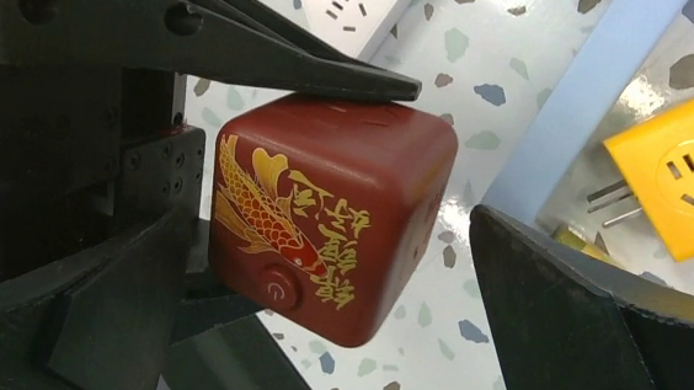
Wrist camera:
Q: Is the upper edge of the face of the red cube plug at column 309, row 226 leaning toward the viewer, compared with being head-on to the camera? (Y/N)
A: Y
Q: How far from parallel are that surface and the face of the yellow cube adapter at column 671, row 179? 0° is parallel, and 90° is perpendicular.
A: 17 degrees
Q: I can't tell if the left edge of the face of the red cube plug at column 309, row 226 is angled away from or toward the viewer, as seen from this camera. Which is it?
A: away
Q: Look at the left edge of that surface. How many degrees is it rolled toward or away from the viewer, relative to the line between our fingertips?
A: away by 25 degrees
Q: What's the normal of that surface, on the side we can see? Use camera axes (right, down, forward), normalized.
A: [-0.40, 0.39, -0.83]
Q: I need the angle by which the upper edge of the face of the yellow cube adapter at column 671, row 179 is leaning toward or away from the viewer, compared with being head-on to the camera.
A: toward by 4 degrees
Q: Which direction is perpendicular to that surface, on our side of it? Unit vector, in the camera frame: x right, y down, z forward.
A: [-0.41, 0.10, -0.91]
